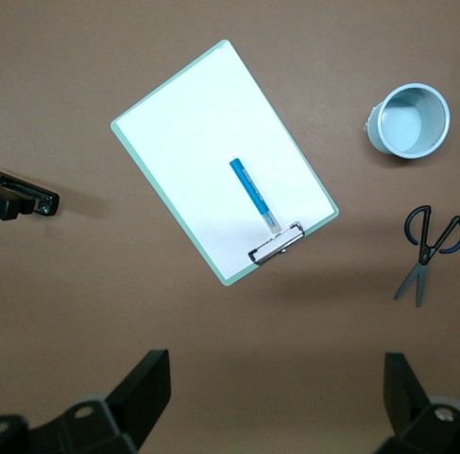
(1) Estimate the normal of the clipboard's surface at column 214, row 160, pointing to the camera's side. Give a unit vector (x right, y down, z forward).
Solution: [-0.23, 0.17, -0.96]
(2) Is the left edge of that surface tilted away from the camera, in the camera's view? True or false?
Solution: true
